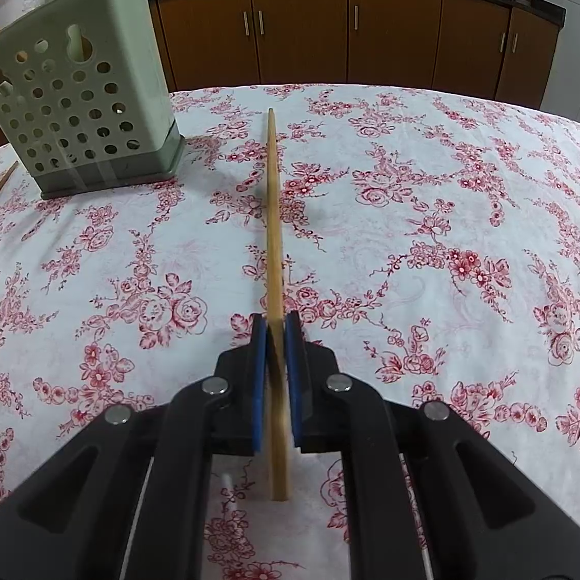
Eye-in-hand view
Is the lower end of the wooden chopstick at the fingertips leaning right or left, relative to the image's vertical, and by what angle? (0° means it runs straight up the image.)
1 degree right
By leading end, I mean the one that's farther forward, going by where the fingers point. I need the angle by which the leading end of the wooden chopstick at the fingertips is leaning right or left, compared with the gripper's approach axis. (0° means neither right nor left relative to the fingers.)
1 degree left
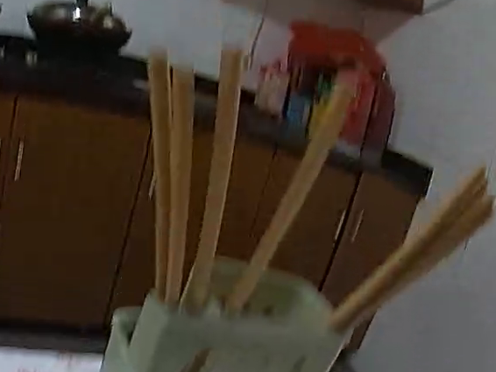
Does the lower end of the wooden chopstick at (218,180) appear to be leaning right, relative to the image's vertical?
no
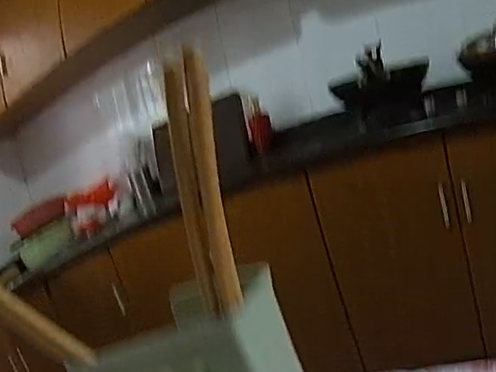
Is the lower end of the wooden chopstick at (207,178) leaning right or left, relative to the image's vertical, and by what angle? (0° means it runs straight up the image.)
8 degrees right
